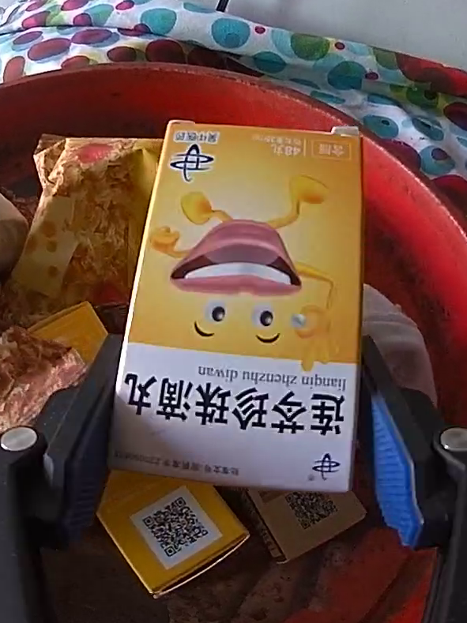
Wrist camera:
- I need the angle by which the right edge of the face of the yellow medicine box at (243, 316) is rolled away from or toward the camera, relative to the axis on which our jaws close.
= 4° toward
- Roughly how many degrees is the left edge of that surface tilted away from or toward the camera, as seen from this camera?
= 2° away
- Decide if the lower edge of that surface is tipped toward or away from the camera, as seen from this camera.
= toward
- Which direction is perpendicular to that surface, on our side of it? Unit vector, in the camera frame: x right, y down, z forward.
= (-0.06, -0.21, -0.98)
